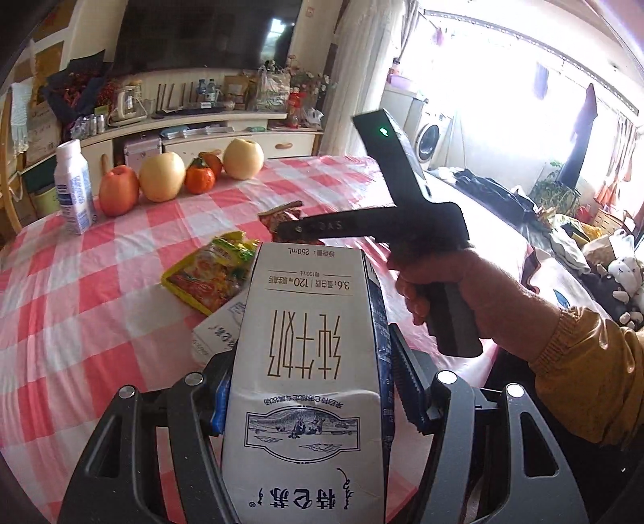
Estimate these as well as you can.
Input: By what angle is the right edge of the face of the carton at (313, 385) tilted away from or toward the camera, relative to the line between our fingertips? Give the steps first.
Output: Normal (right, down, forward): x=0.06, y=-0.67, z=-0.74
Line between the fingertips: x=1.00, y=0.01, z=0.01
Result: Away from the camera by 3°.
